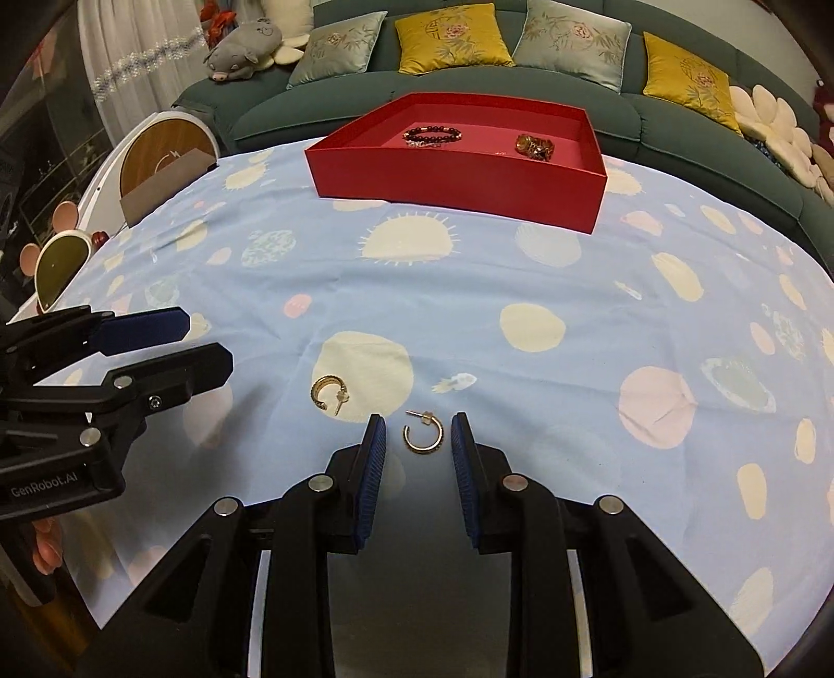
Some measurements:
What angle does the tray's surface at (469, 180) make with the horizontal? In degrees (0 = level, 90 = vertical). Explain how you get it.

Normal (right, down, forward): (-0.37, 0.77, -0.52)
Up: (-0.11, -0.58, -0.81)
Result: 89°.

